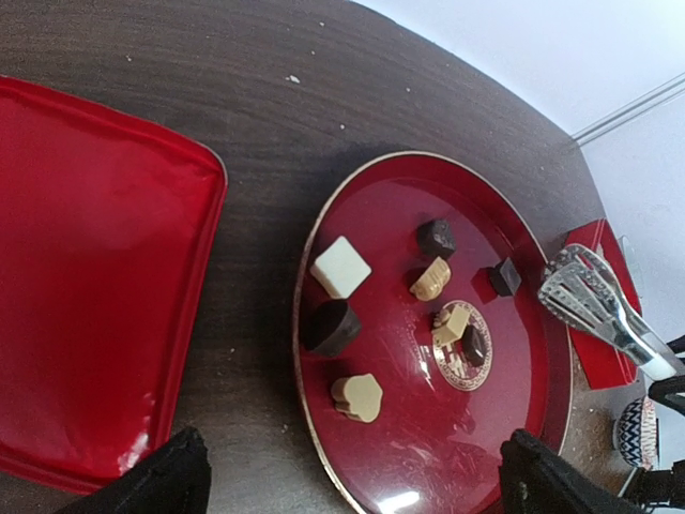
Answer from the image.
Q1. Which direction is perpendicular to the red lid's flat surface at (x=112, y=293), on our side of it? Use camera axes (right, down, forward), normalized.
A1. [0.50, -0.32, -0.81]

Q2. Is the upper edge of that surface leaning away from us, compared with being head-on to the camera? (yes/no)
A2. Yes

